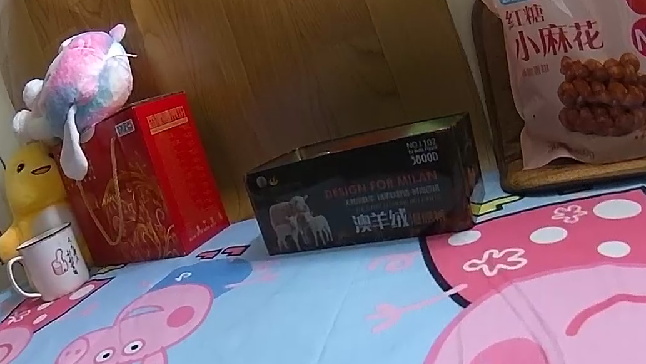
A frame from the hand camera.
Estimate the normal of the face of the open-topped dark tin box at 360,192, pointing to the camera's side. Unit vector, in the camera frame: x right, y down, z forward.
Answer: (-0.39, 0.27, -0.88)
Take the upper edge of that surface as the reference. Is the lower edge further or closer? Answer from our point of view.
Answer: Further
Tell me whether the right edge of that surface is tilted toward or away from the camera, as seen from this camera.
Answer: Toward
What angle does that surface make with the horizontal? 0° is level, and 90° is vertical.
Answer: 86 degrees
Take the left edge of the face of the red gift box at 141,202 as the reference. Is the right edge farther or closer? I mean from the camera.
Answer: Closer
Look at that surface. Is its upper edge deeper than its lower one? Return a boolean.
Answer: False
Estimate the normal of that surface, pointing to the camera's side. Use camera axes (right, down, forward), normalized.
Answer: (-0.38, 0.30, -0.87)
